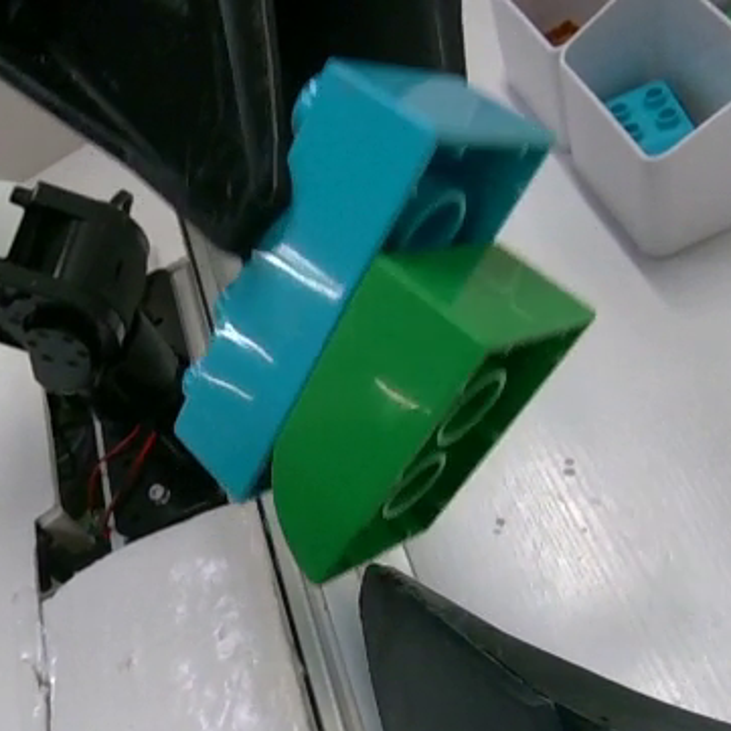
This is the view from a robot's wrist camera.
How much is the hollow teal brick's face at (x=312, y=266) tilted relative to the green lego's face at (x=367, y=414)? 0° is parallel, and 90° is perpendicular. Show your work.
Normal (right, down, forward): x=-0.57, y=0.12, z=-0.82
Other normal: x=-0.59, y=0.13, z=-0.79
Result: 2 degrees

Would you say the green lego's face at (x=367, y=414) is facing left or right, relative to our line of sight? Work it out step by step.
Normal (right, down, forward): x=-0.59, y=0.13, z=-0.79
Result: left

